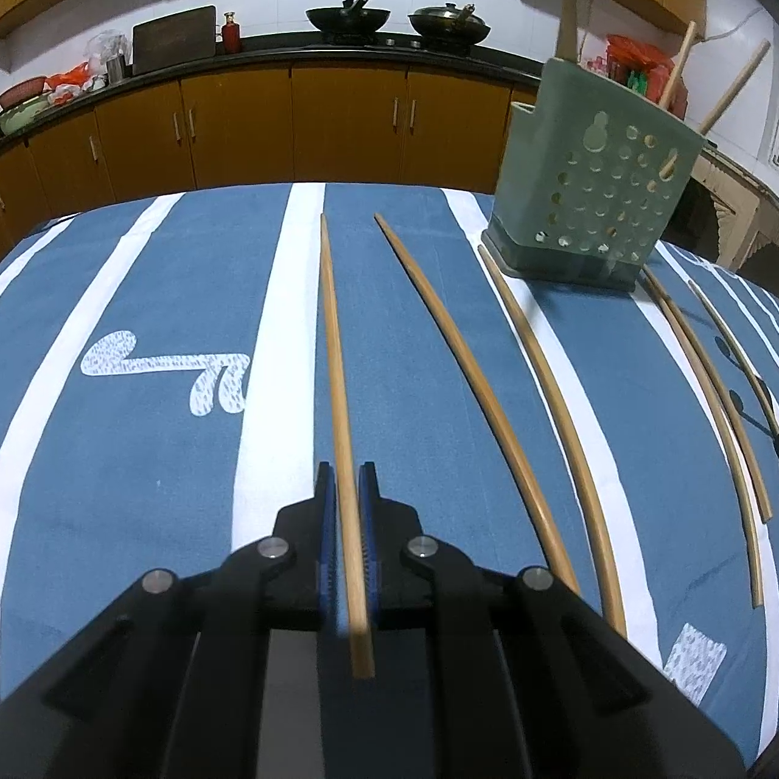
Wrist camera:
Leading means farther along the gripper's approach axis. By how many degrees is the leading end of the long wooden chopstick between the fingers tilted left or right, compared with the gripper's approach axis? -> left by 5 deg
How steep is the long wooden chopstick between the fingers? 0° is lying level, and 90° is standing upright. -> 2 deg
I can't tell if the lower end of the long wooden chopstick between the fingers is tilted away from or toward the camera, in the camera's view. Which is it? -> toward
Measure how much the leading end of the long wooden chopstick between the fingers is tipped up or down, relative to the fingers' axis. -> up by 34 deg
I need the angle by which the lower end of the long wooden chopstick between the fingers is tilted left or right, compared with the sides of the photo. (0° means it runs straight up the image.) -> right by 5 deg
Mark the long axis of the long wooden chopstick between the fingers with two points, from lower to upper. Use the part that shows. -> (365, 678) and (322, 213)
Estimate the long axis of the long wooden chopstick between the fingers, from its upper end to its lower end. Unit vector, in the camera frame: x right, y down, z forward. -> x=0.16, y=0.76, z=-0.63
